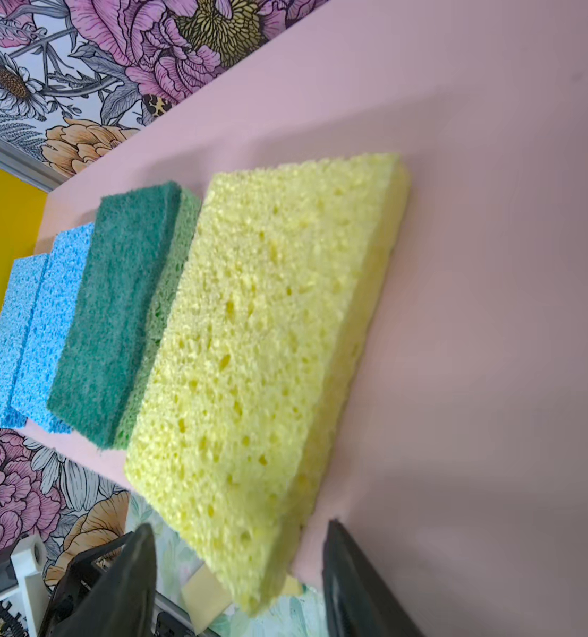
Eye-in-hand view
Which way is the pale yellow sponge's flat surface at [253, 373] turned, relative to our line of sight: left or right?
left
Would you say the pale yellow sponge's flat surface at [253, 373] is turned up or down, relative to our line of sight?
up
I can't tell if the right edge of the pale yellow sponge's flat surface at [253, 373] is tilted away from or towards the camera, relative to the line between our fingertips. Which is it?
towards
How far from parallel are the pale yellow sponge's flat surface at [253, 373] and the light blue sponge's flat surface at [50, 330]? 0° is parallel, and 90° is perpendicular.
3 degrees
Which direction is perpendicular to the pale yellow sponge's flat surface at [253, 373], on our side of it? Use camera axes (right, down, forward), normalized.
(-0.49, -0.26, -0.83)
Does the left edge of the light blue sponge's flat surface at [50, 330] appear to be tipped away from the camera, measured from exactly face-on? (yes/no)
yes
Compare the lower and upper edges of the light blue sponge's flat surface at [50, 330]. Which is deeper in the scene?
upper
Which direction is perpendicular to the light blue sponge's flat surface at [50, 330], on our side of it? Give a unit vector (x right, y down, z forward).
(-0.53, -0.25, -0.81)
